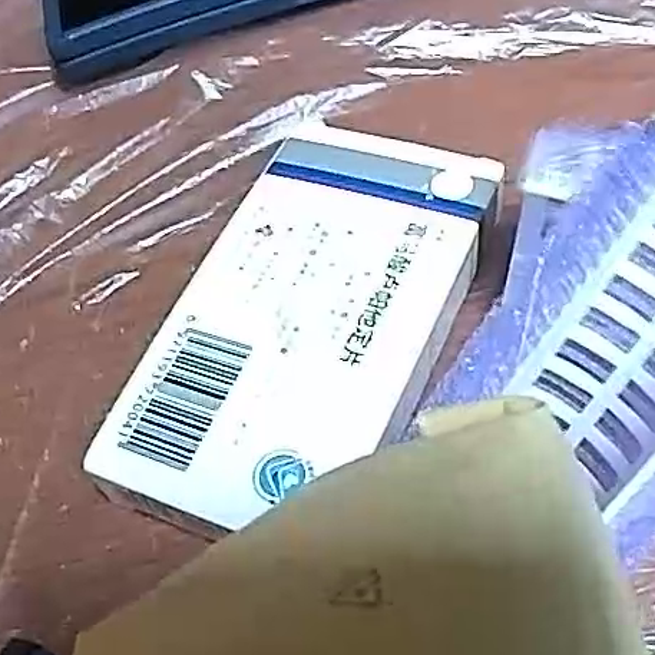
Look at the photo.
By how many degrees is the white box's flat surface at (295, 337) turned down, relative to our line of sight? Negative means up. -35
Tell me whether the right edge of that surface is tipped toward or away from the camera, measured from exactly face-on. toward the camera
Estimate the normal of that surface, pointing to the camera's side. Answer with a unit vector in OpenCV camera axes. x=-0.13, y=-0.57, z=-0.81
